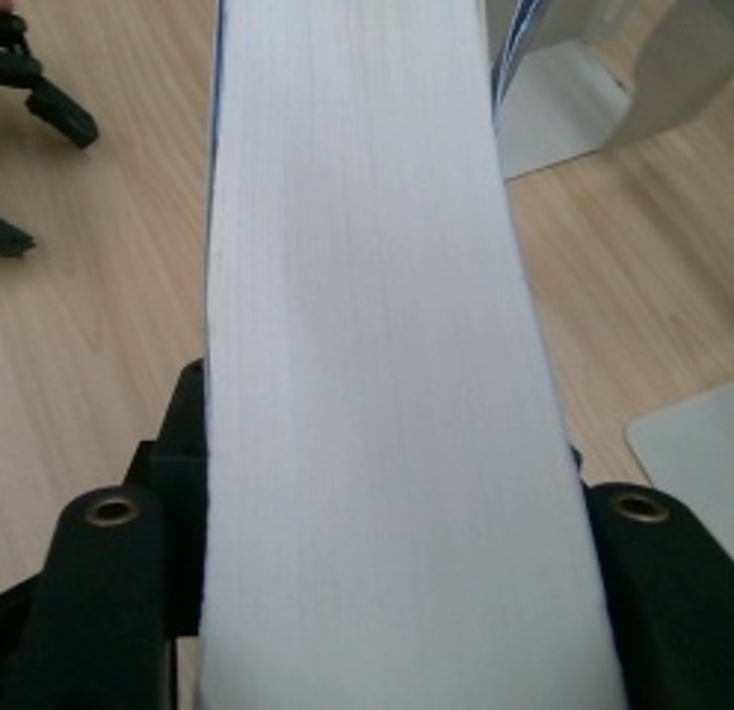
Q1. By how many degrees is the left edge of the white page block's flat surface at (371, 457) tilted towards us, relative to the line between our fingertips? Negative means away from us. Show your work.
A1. Normal (right, down, forward): x=0.11, y=-0.43, z=-0.89
Line between the fingertips: x=0.99, y=0.01, z=0.14
Result: -1

